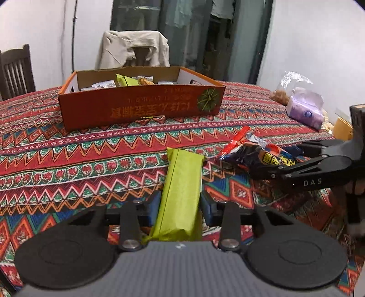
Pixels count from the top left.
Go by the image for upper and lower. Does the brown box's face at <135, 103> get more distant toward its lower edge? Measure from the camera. yep
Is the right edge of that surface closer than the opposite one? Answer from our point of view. nope
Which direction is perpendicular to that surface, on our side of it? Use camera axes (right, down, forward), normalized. x=0.43, y=0.59, z=-0.68
